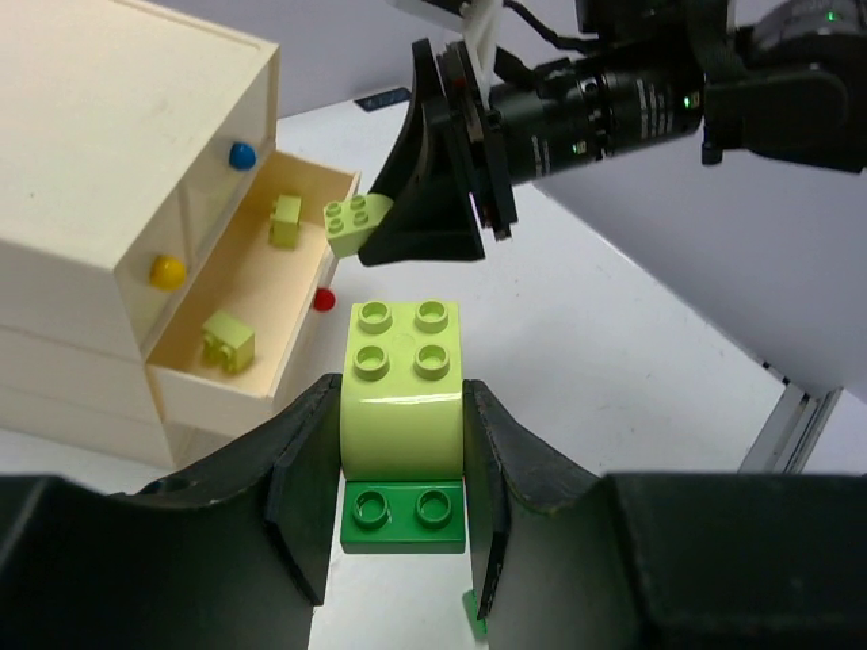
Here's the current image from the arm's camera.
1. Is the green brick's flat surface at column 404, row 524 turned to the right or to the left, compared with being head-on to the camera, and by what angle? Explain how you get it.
Normal (right, down, forward): [-0.02, -0.55, -0.83]
Result: Left by 4 degrees
